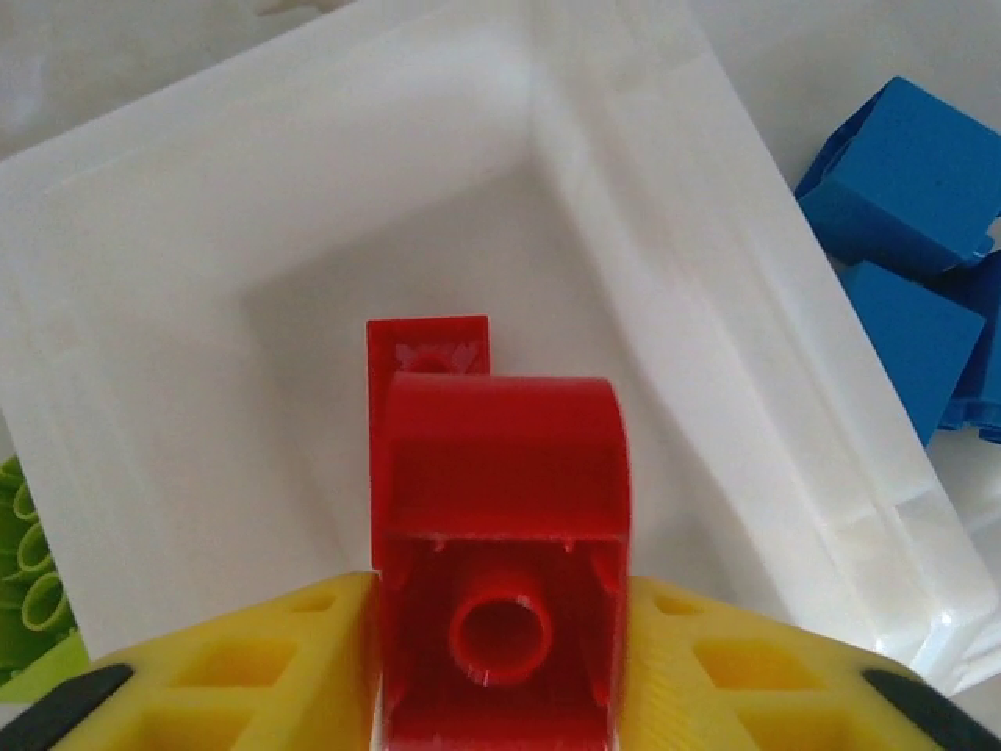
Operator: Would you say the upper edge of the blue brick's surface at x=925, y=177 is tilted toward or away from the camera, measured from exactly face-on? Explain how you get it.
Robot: Normal (right, down, forward): x=-0.04, y=-0.09, z=-1.00
Result: away
